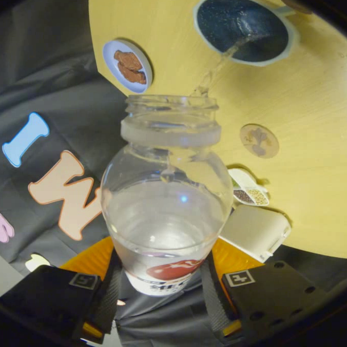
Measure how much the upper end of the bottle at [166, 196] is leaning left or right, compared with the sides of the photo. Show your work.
Ends: upper [170, 94]; lower [160, 296]
Result: 3° right
